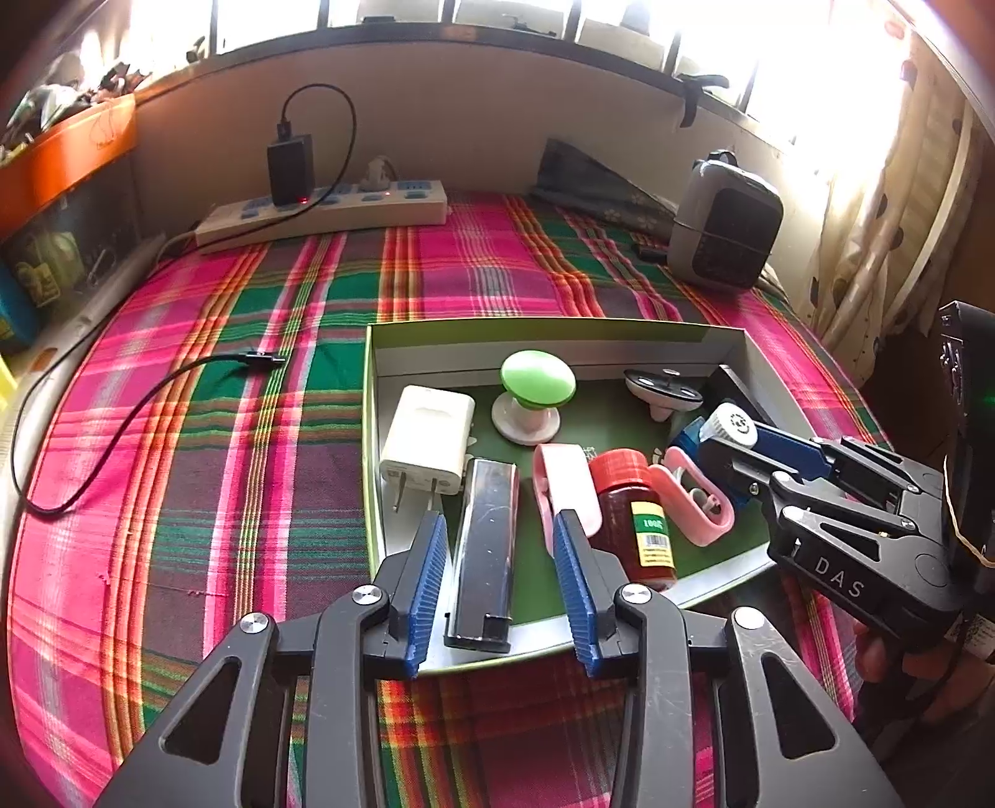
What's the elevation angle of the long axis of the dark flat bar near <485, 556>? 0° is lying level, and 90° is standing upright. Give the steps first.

Ends: upper <494, 460>; lower <475, 652>
Axis, lower to upper (right, down, forward): [0.08, -0.72, 0.69]
Up: [0.14, -0.65, -0.75]
Result: 2 degrees

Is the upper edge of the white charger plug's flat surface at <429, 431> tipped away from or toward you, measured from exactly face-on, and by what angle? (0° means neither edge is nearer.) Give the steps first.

Normal (right, down, forward): [0.15, -0.63, -0.76]
Result: 35 degrees away from me

